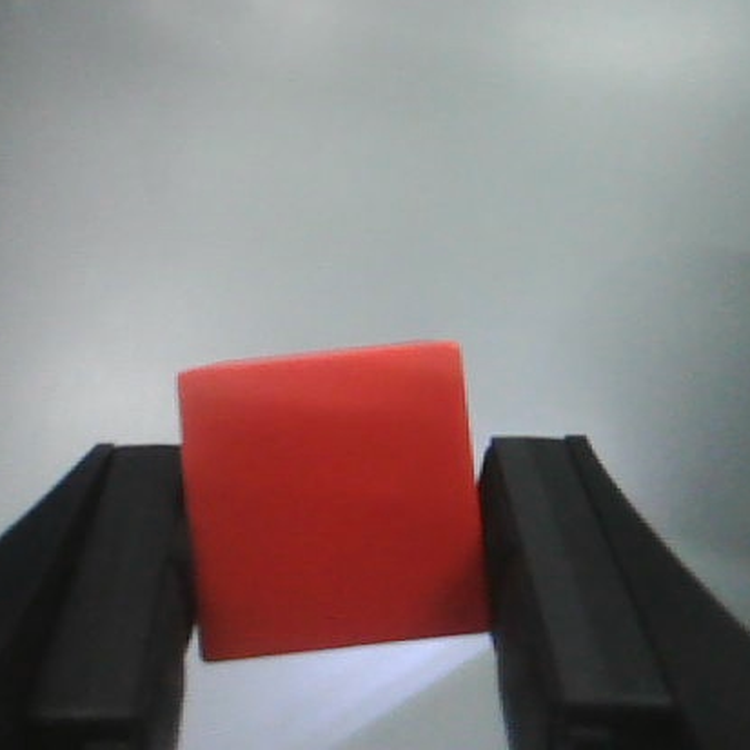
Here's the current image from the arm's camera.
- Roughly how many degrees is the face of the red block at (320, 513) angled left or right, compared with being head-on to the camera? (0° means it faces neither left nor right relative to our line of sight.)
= right by 3°
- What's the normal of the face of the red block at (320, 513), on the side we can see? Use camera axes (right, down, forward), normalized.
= (0.11, -0.13, -0.98)
